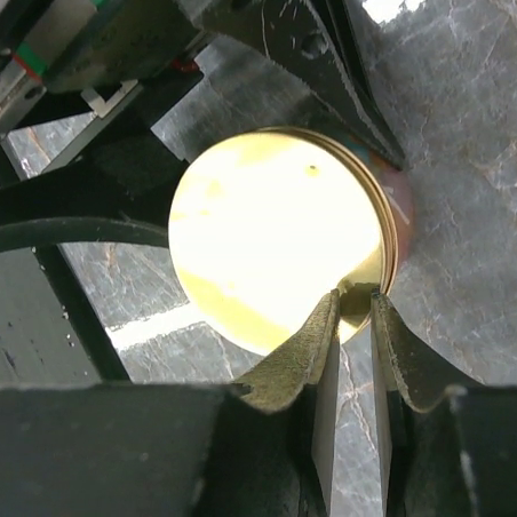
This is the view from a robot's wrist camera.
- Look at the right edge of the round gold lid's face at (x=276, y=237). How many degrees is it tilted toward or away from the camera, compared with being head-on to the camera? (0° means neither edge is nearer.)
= 26° toward
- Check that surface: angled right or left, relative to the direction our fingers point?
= Left
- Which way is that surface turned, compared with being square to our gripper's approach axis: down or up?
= Up
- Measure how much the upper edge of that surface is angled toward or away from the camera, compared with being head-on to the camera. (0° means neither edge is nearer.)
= 15° toward
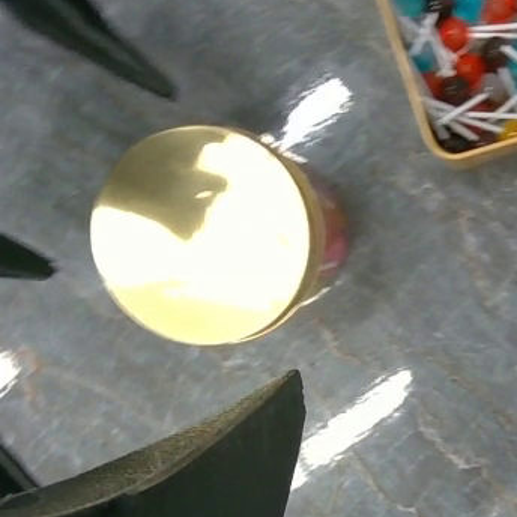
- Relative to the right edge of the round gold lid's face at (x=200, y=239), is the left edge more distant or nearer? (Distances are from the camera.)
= More distant
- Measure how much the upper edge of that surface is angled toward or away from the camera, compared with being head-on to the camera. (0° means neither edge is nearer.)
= 1° toward
